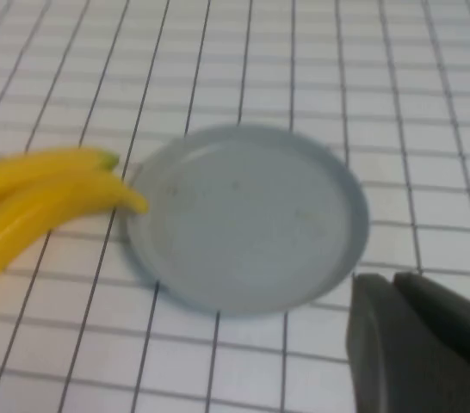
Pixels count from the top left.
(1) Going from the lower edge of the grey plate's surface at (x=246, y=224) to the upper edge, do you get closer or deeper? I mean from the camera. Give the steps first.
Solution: Normal (right, down, forward): x=-0.01, y=-0.57, z=-0.82
Result: deeper
